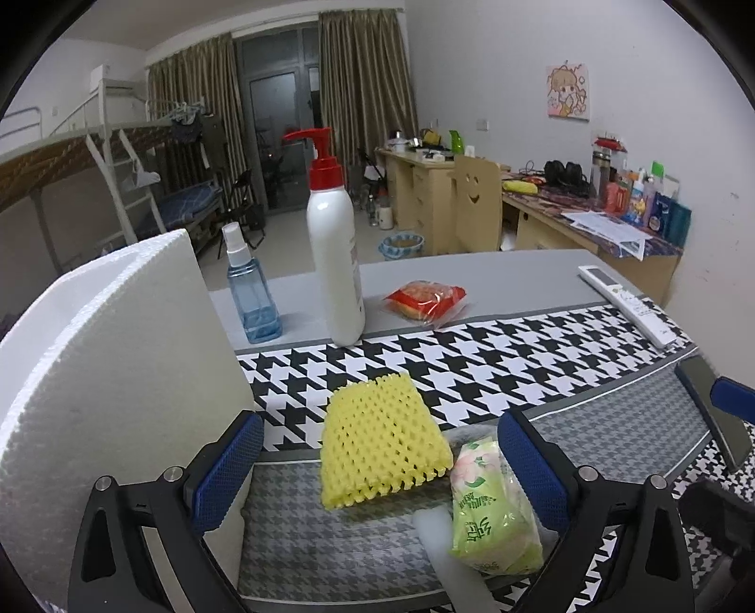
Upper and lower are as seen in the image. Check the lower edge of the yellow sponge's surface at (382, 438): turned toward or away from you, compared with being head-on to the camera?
Toward.
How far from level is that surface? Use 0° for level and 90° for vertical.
22 deg.
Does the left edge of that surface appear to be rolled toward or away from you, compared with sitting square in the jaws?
Away.
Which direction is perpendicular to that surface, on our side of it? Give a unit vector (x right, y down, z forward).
x=-0.26, y=-0.93, z=-0.26
